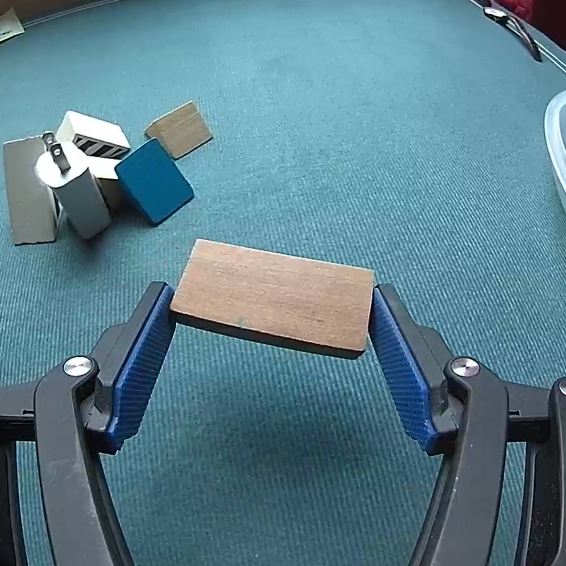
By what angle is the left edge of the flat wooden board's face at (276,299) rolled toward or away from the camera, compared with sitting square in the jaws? 3° away
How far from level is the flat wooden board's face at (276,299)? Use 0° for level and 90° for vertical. 1°
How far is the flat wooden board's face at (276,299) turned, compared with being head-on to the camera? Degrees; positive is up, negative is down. 24
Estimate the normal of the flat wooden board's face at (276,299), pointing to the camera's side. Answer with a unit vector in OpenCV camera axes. (0.00, -0.45, -0.89)
